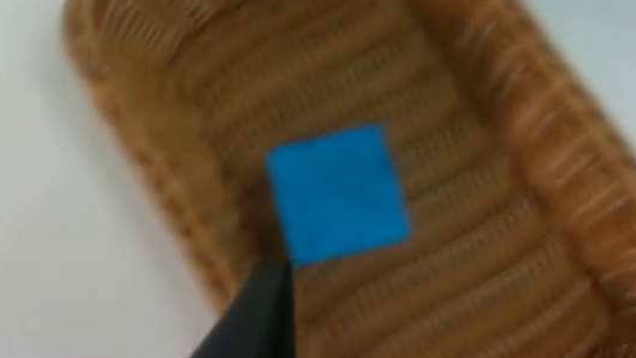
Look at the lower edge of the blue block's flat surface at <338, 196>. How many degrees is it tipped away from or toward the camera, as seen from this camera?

Toward by 7°.

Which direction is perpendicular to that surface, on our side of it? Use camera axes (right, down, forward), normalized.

(-0.03, -0.15, -0.99)

